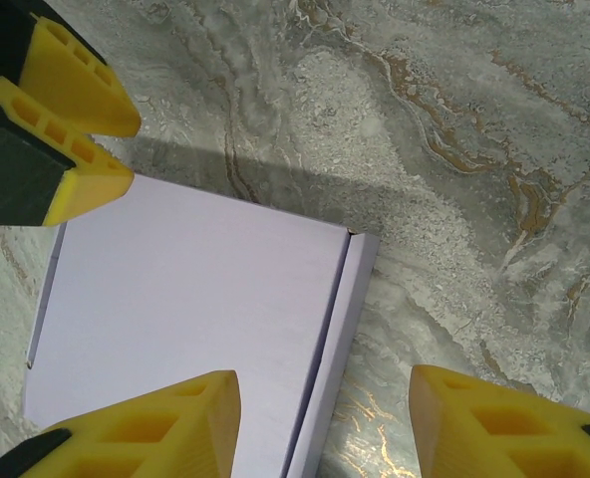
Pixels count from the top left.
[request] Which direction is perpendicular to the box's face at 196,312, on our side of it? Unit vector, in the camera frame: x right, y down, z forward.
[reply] (-0.43, -0.02, -0.90)
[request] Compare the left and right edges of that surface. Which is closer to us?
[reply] The right edge
